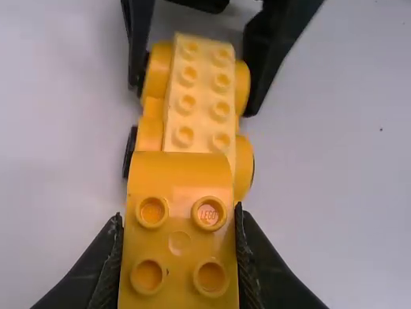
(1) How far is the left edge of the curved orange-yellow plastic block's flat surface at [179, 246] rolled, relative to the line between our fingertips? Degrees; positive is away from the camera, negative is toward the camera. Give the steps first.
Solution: Normal (right, down, forward): (0.12, -0.28, -0.95)
Line between the fingertips: (0.99, -0.01, 0.12)
Result: 0
